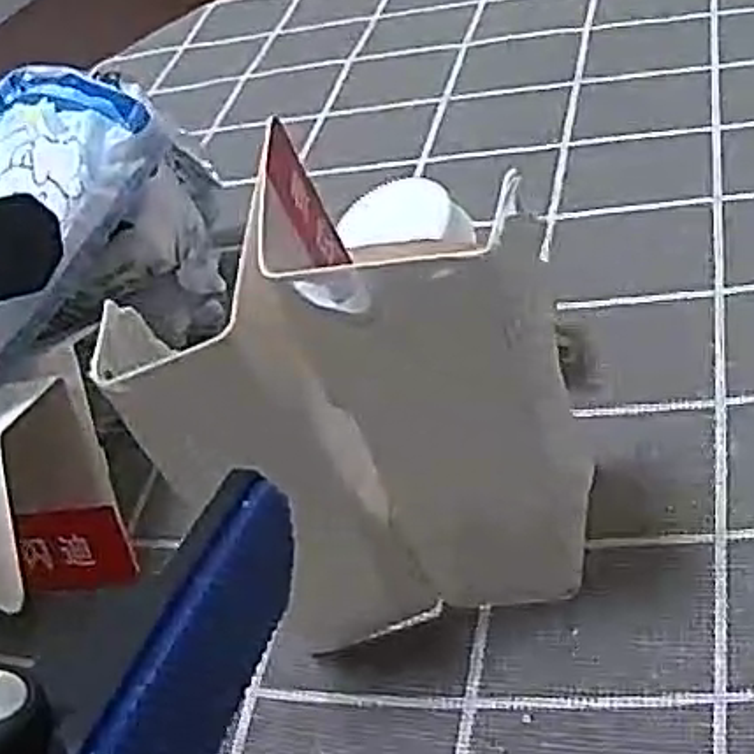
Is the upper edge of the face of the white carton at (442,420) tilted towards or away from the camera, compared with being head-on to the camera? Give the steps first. Normal (right, down, forward): (-0.01, 0.68, -0.74)
Result: towards
